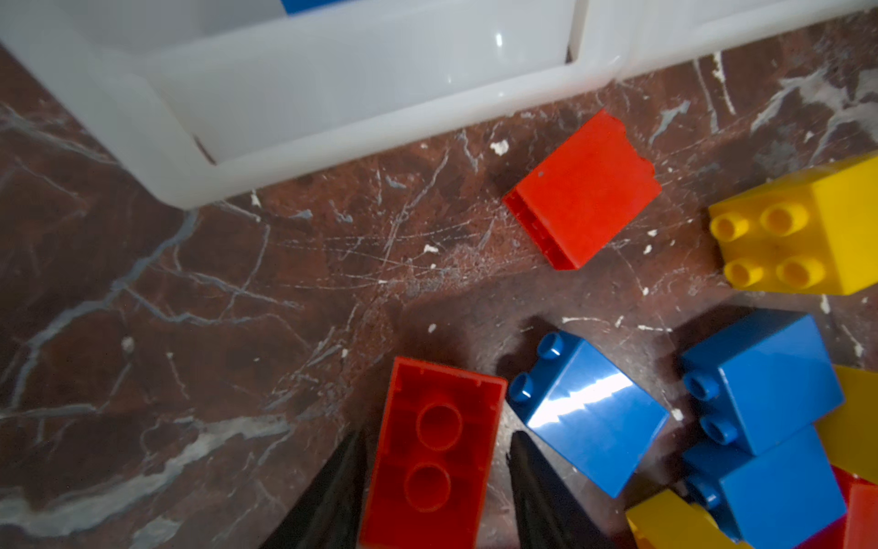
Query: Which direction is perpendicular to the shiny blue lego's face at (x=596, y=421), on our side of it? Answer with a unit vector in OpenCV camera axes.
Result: (0.09, 0.01, -1.00)
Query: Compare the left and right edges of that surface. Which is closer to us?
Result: The left edge.
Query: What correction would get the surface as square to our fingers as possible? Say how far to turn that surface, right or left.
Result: Turn it 5° left.
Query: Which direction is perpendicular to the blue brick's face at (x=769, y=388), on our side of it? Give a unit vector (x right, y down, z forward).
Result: (0.09, 0.00, -1.00)
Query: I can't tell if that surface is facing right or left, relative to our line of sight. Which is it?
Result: Right.
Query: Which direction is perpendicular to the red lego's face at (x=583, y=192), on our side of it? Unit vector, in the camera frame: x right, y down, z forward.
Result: (0.09, 0.01, -1.00)
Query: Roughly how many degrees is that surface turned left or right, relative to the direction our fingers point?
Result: 5° right.
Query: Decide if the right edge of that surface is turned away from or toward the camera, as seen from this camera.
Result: Away from the camera.
